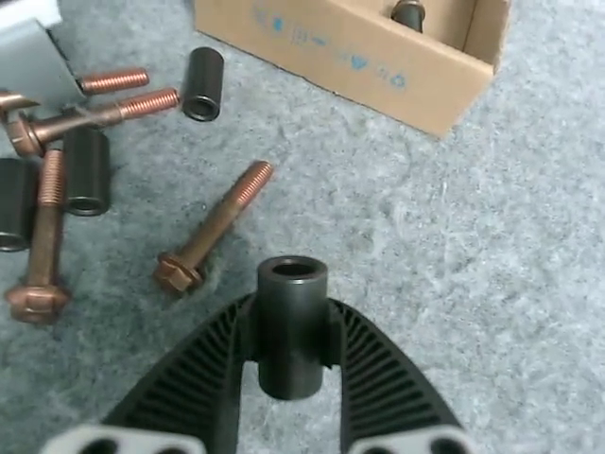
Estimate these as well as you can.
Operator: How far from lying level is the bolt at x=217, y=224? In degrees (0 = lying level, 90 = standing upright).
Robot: 6 degrees.
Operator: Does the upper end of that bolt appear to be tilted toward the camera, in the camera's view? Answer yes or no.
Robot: No.
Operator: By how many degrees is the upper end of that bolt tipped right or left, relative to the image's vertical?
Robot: 38 degrees right.
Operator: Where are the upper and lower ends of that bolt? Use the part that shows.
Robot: x=267, y=161 and x=164, y=290
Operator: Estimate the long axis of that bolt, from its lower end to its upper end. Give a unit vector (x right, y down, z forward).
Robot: (0.45, -0.71, 0.54)
